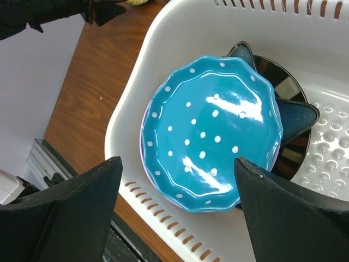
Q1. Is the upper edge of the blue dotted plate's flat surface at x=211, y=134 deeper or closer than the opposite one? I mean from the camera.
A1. deeper

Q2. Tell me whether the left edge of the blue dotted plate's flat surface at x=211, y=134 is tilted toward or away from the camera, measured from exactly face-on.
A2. away from the camera

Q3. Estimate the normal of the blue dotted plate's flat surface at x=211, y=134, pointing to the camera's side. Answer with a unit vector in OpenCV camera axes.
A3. [-0.64, -0.14, -0.76]

